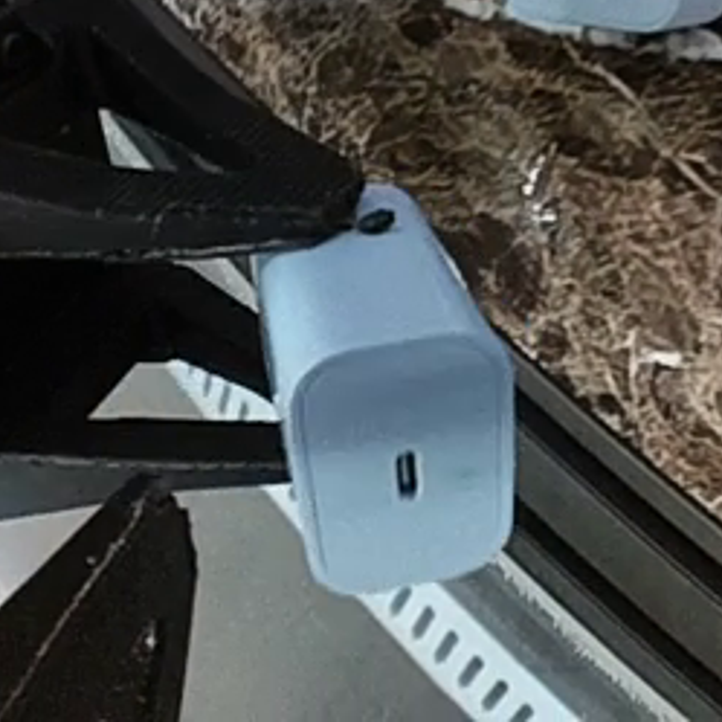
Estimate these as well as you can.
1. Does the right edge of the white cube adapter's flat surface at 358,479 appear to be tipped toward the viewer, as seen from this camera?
no
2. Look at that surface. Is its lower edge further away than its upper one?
yes
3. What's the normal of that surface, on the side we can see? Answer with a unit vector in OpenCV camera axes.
(0.12, 0.55, -0.82)
